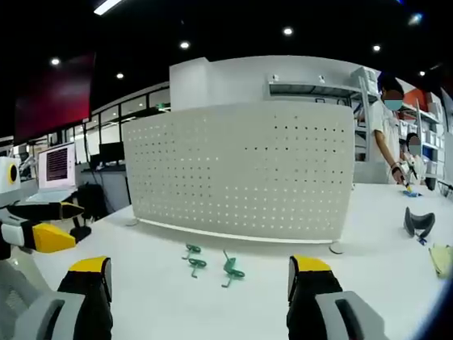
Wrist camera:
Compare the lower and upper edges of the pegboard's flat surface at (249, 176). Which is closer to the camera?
Upper.
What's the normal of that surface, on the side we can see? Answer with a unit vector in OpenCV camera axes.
[-0.25, 0.17, -0.95]
